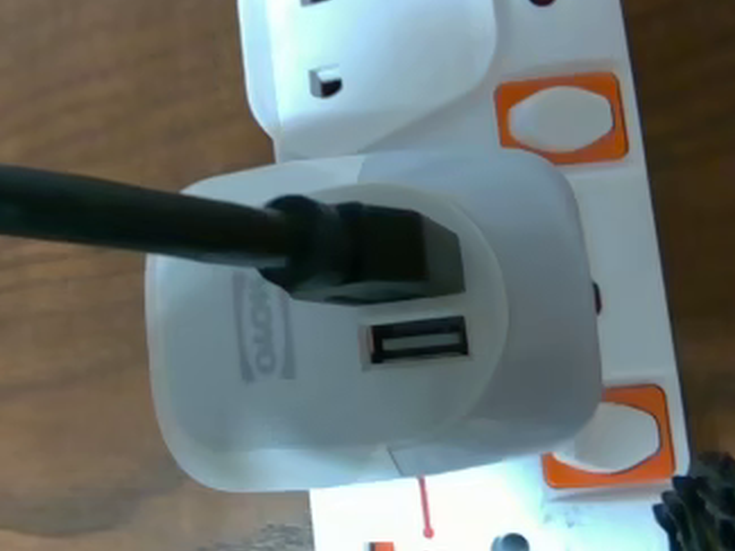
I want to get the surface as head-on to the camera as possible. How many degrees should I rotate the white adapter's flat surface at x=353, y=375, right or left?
Turn it right by 17°.
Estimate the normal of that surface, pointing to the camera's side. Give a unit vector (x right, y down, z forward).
(-0.27, -0.06, -0.96)
